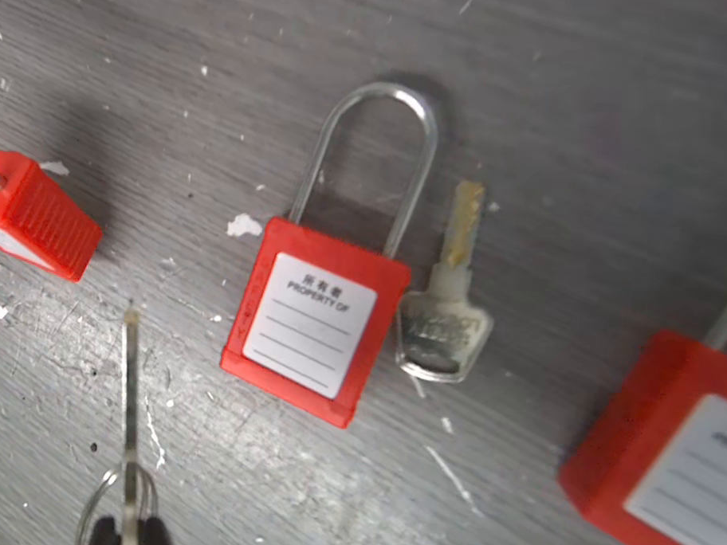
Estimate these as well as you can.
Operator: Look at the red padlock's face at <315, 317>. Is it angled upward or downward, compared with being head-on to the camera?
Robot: Downward.
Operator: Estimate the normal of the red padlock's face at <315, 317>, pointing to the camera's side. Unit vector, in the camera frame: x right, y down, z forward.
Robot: [-0.02, 0.11, -0.99]
